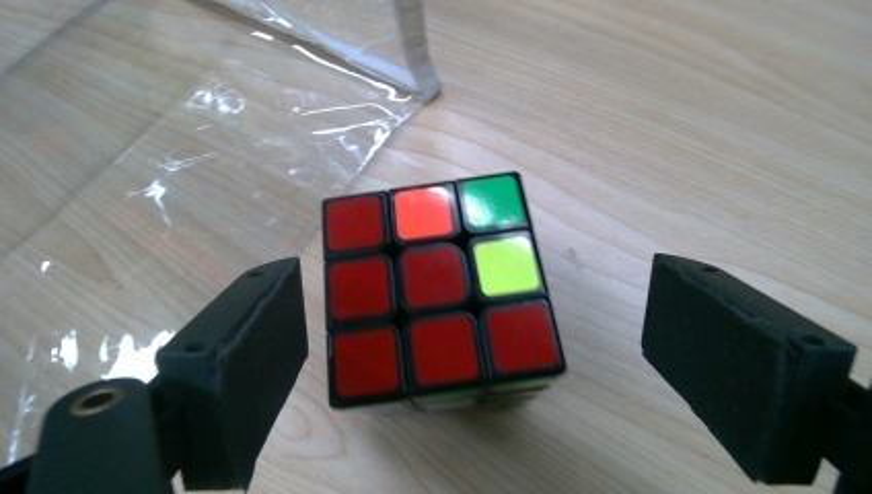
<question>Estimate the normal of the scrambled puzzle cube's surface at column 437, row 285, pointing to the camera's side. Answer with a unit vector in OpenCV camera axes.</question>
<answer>(-0.06, -0.40, -0.92)</answer>
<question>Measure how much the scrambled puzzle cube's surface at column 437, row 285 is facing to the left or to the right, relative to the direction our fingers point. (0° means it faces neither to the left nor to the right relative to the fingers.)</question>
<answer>To the left by 5 degrees</answer>
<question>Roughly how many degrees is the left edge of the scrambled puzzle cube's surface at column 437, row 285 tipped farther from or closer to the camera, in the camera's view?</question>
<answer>Farther from the camera by 4 degrees</answer>
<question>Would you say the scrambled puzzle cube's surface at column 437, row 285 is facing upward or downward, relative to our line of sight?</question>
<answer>Upward</answer>
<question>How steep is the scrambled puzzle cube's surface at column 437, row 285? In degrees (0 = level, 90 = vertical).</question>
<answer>1 degree</answer>
